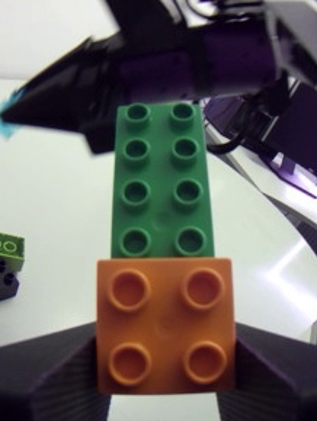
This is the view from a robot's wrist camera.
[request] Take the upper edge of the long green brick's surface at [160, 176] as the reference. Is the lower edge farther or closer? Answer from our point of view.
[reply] Closer.
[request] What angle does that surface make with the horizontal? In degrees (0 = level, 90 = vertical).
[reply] 48 deg.
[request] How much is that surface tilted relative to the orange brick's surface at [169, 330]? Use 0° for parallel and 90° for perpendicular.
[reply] 4 deg.
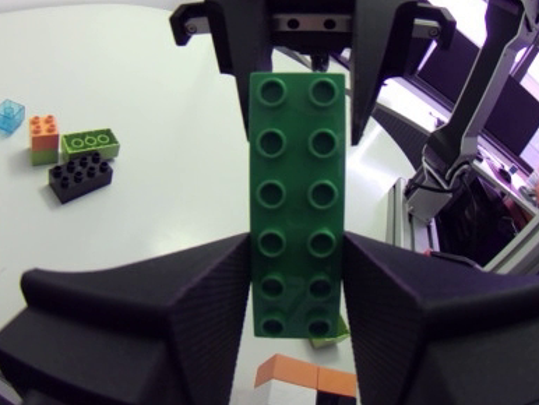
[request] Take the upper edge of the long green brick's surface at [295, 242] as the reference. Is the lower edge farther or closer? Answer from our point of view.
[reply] Farther.
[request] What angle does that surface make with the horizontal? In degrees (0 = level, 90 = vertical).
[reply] 62 deg.
